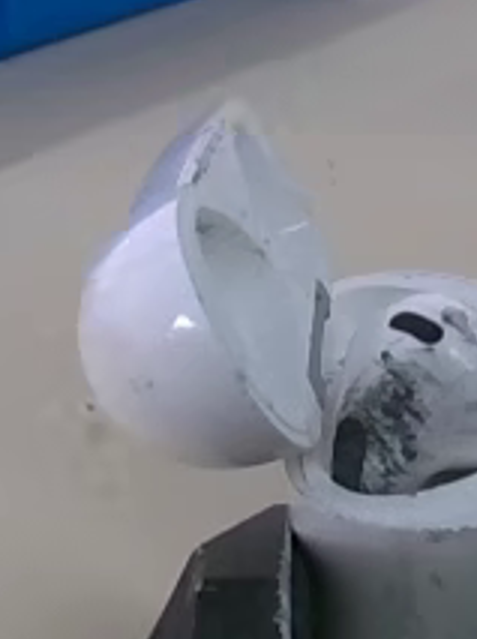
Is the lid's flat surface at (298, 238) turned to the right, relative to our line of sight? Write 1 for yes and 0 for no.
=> 1
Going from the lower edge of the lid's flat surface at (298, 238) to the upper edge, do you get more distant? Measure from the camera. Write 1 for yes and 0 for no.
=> 1
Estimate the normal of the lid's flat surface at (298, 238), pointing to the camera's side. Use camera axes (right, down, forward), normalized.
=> x=0.86, y=-0.40, z=-0.33
